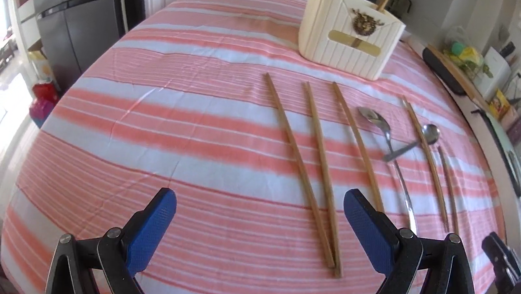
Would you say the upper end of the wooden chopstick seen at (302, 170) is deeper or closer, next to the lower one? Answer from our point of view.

deeper

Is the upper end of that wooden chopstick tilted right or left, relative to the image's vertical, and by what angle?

left by 19°

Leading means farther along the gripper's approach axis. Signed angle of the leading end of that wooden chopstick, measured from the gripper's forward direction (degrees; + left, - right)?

14

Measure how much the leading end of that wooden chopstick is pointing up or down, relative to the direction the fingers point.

up by 37°

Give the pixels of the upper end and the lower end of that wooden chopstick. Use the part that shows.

(266, 73) and (332, 268)

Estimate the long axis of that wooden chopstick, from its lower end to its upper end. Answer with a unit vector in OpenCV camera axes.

[-0.20, -0.82, 0.53]

